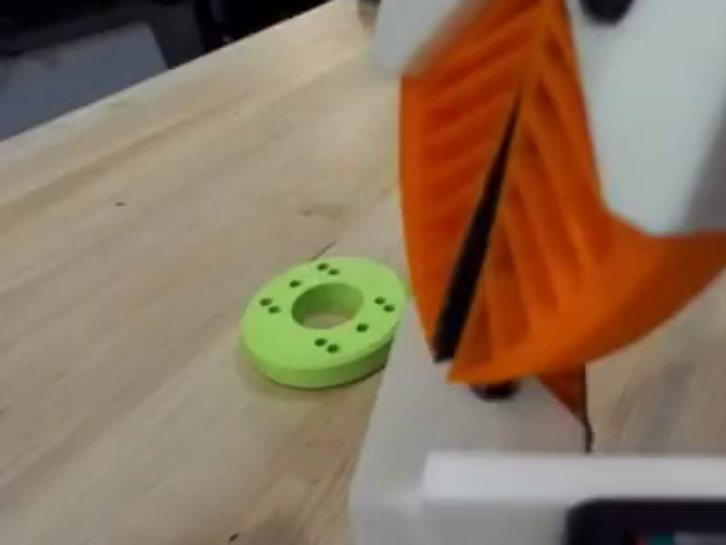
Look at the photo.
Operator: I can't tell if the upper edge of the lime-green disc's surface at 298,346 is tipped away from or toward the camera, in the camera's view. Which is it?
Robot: away
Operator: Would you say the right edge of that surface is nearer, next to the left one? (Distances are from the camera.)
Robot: yes
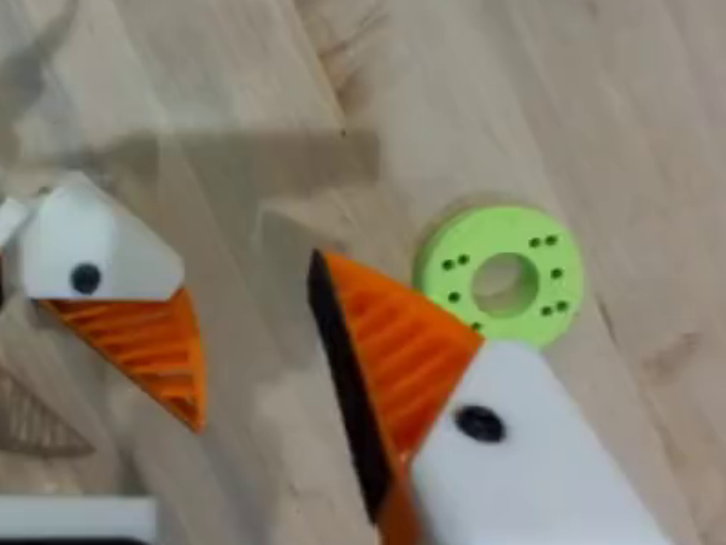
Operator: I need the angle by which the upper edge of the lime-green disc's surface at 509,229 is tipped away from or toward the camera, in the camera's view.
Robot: toward by 6°
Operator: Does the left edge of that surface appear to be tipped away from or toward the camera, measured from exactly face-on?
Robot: toward
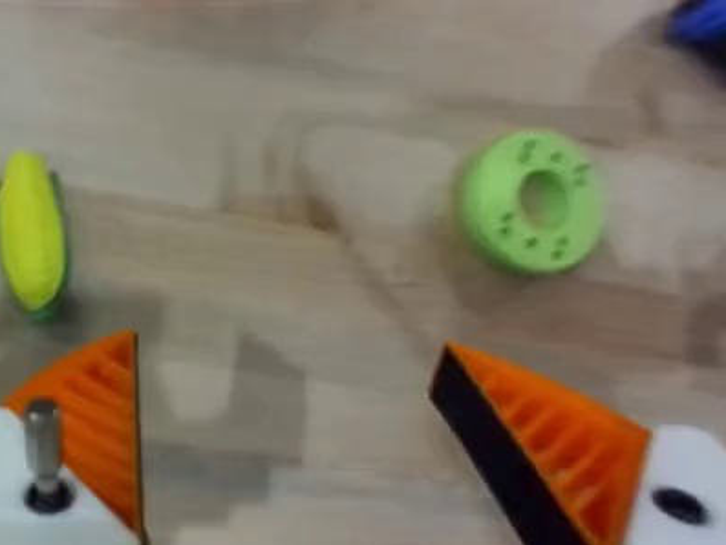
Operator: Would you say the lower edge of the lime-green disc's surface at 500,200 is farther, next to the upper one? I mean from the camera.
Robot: no
